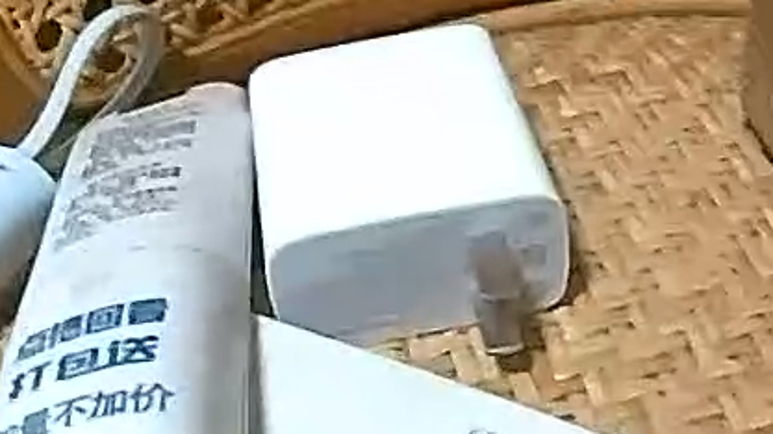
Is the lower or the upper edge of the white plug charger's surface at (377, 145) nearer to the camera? The lower edge.
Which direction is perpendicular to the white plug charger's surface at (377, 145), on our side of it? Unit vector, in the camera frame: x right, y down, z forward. [-0.15, -0.76, -0.64]
